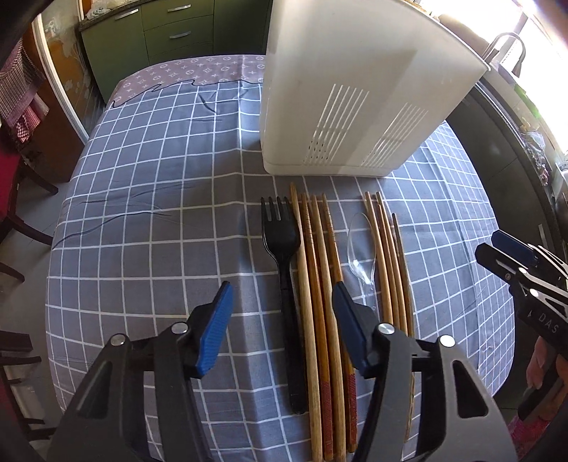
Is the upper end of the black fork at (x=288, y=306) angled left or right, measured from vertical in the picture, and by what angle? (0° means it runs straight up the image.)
Left by 6 deg.

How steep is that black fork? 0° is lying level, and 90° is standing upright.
1 deg.

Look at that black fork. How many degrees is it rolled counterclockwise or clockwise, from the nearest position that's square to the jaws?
Counterclockwise by 7 deg.

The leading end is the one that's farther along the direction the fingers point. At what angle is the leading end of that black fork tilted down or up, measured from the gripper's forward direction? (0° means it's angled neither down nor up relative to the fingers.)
Up by 55 deg.

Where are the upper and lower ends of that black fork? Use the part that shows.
(x=277, y=196) and (x=300, y=413)

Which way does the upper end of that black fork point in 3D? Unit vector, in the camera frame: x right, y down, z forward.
[-0.10, -0.94, 0.34]

